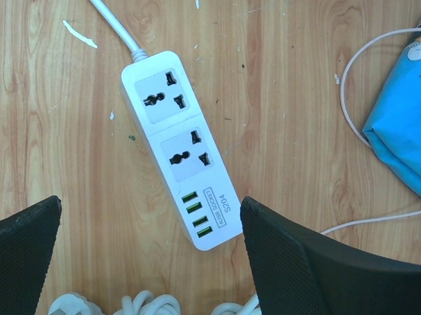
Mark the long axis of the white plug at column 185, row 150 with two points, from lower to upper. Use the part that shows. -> column 225, row 243 and column 145, row 58
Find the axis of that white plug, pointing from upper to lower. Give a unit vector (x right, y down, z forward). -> [0.38, 0.91, 0.15]
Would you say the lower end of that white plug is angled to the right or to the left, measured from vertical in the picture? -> Right
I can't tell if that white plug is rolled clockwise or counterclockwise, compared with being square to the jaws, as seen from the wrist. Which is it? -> CCW
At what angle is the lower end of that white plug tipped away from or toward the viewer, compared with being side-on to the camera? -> 6° away
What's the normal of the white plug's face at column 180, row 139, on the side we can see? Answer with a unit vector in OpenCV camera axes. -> [0.32, 0.02, -0.95]
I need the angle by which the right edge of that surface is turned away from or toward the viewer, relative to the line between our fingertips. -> 9° away
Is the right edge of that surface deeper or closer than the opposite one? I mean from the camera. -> Deeper
